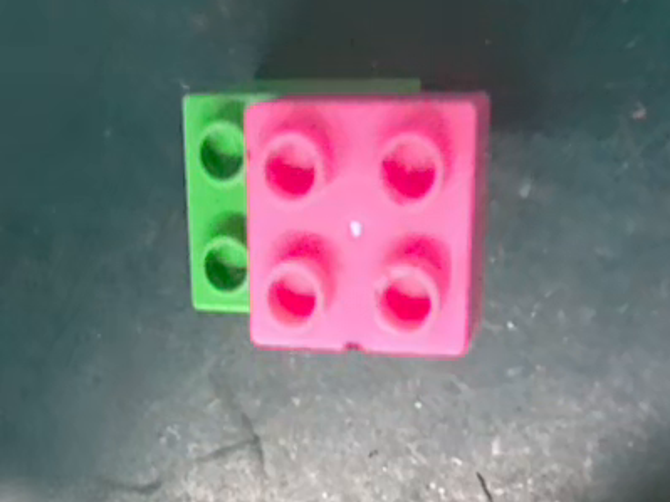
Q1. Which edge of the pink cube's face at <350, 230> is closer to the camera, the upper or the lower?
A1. Upper.

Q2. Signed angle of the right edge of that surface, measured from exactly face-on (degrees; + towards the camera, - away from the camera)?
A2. 11

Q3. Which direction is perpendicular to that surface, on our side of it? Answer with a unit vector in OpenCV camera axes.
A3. (-0.20, 0.16, -0.97)

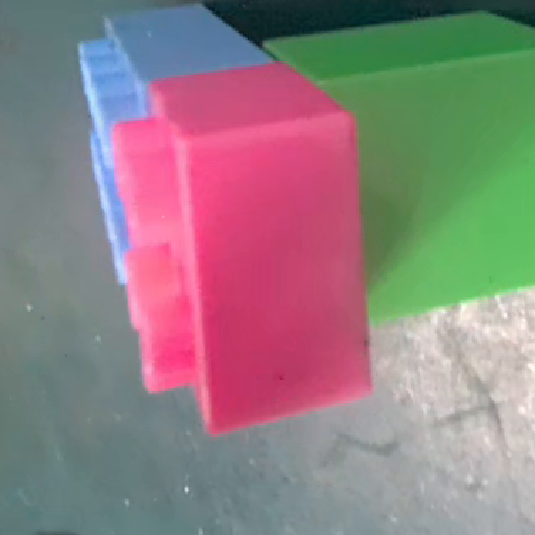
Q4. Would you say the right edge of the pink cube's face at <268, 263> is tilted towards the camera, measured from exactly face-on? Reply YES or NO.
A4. NO

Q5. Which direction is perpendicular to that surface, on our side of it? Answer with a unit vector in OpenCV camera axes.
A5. (0.19, 0.40, -0.90)

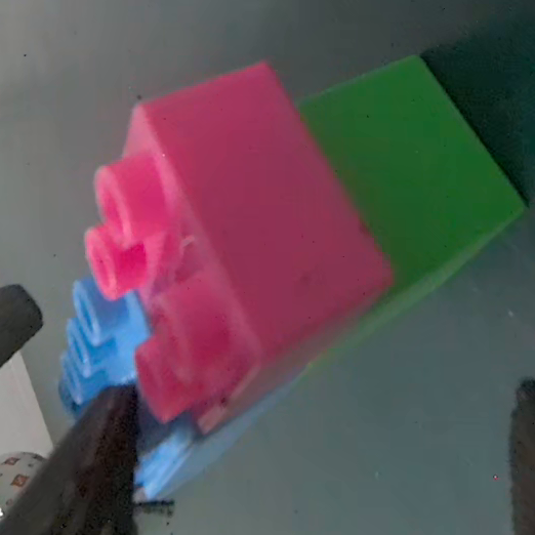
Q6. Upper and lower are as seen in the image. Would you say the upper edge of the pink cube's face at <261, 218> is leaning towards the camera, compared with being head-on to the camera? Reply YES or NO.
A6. NO

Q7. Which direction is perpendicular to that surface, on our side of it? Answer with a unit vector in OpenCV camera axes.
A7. (0.21, -0.33, -0.92)

